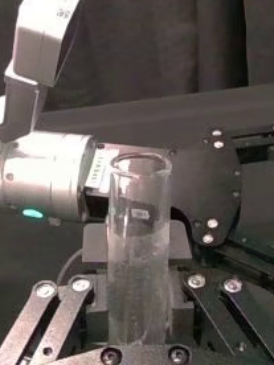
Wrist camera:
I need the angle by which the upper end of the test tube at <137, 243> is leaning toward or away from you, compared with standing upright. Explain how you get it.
Ends: upper <139, 152>; lower <135, 345>
Axis, lower to upper (right, down, forward): (0.03, -0.97, -0.23)
Up: (-0.10, -0.83, -0.55)
Result: away by 20°
